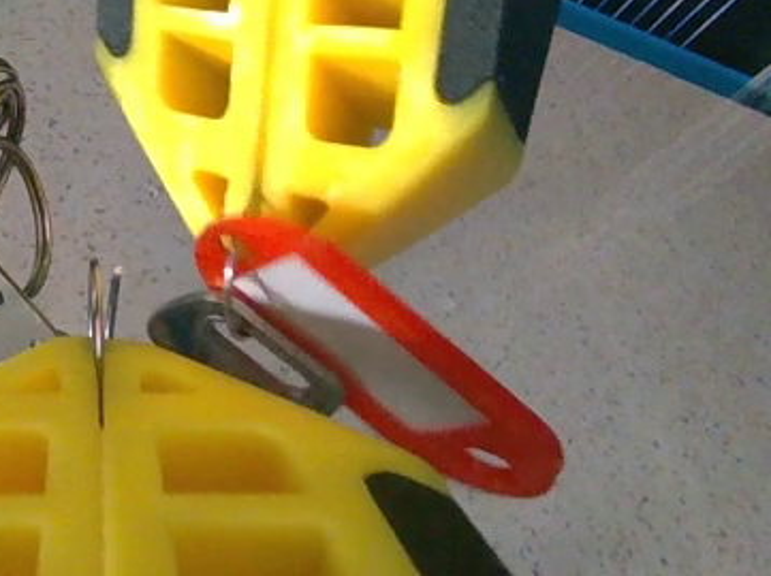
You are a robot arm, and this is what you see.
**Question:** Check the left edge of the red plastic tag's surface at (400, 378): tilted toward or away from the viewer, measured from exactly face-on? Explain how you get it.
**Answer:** Normal (right, down, forward): x=-0.30, y=0.68, z=-0.67
Result: Away.

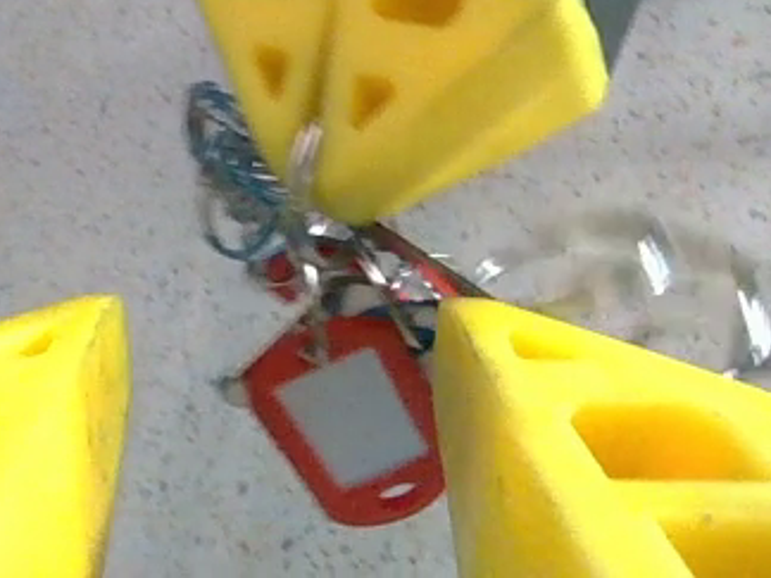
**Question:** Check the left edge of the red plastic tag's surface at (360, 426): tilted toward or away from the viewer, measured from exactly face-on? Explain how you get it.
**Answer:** Normal (right, down, forward): x=-0.13, y=0.60, z=-0.79
Result: Away.

